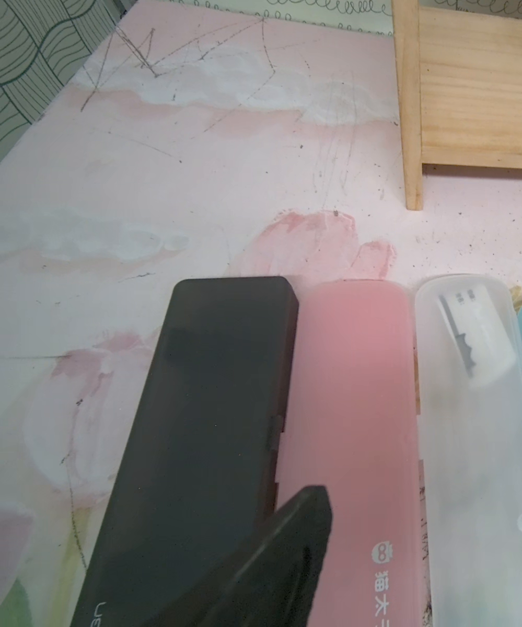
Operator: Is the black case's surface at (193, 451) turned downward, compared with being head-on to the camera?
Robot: Nope.
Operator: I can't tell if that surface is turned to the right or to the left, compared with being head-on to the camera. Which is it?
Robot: Left.
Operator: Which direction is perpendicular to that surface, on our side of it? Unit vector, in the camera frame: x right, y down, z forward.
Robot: (-0.40, -0.45, -0.80)
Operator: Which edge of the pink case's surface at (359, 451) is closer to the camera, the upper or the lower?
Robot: Lower.
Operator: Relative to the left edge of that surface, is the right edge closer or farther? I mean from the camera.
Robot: Closer.
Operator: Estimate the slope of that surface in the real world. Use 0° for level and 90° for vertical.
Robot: 2 degrees.
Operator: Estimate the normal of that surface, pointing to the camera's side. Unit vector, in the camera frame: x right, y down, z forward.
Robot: (-0.34, -0.50, -0.80)
